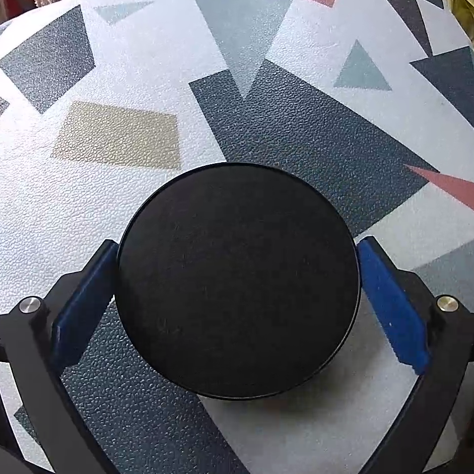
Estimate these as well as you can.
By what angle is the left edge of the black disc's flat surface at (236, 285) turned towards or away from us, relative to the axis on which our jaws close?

1° away from us

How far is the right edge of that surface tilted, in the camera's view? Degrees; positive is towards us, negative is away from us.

0

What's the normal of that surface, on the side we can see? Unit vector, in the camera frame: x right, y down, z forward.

x=0.00, y=-0.20, z=-0.98

